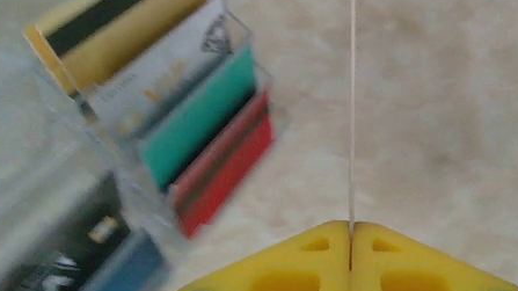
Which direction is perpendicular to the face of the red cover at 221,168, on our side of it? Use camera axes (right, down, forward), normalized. [0.82, 0.38, -0.43]
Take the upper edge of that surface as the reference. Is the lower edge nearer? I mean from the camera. no
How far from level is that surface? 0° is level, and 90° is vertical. 61°
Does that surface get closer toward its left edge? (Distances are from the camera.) yes
